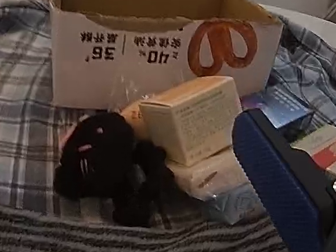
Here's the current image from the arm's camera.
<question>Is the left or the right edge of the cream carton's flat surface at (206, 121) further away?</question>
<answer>right</answer>
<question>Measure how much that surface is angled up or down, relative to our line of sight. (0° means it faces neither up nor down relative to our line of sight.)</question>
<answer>down by 8 deg</answer>
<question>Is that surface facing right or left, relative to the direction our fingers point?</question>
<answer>right</answer>
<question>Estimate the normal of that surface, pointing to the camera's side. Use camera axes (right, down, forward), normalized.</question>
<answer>(0.43, 0.13, -0.89)</answer>
